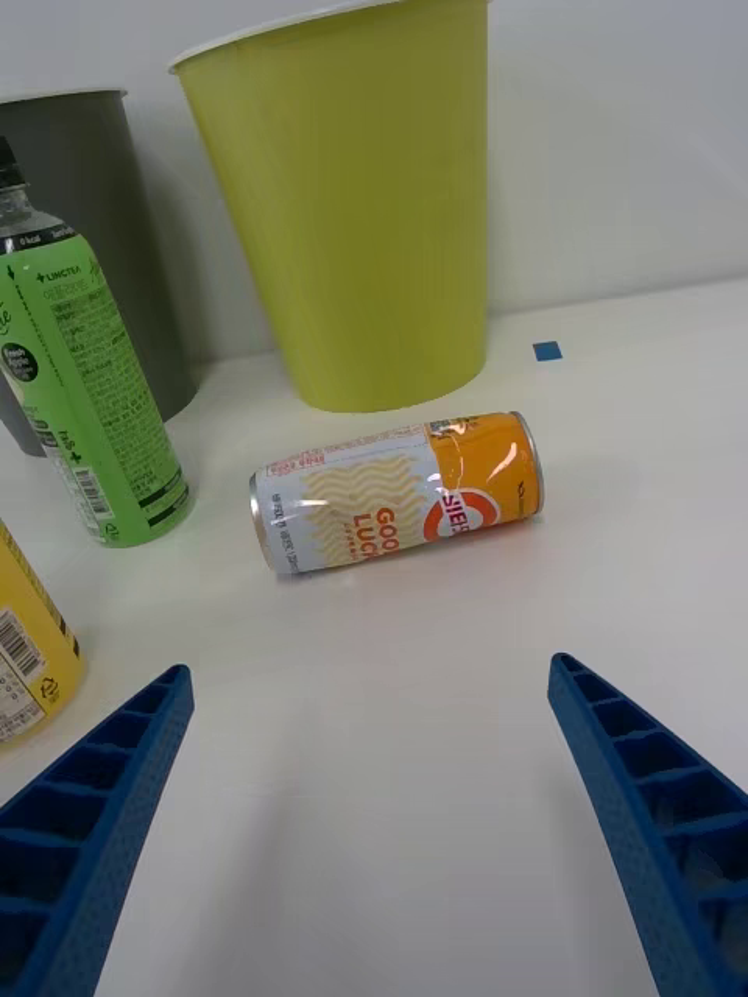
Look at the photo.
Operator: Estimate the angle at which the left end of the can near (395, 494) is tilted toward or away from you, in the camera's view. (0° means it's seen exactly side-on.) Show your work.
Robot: Ends: left (254, 525); right (539, 462)
Axis, right to left (right, down, forward): (-0.98, 0.22, -0.03)
Result: 4° toward
